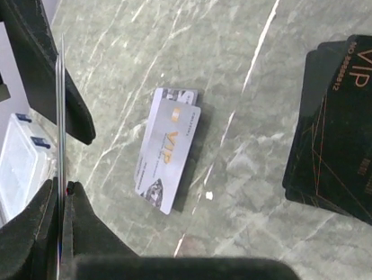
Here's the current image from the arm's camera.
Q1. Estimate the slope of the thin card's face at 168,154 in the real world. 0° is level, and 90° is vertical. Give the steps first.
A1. Normal (right, down, forward): x=-0.76, y=-0.17, z=-0.62
Up: x=-0.76, y=-0.17, z=-0.62
Result: 0°

